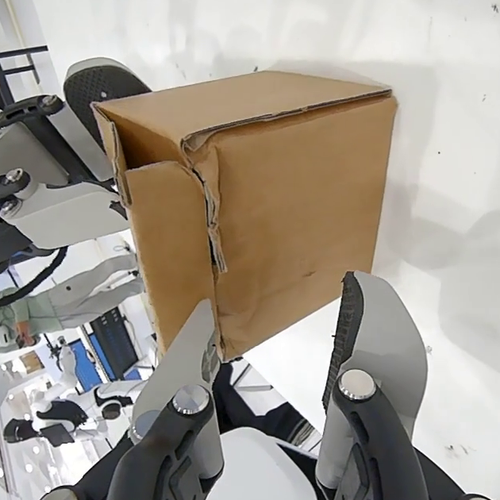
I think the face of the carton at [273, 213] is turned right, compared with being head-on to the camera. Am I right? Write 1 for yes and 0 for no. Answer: 1
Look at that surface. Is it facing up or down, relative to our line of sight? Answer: Down.
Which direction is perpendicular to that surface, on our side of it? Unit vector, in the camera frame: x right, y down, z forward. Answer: [0.47, 0.43, -0.77]
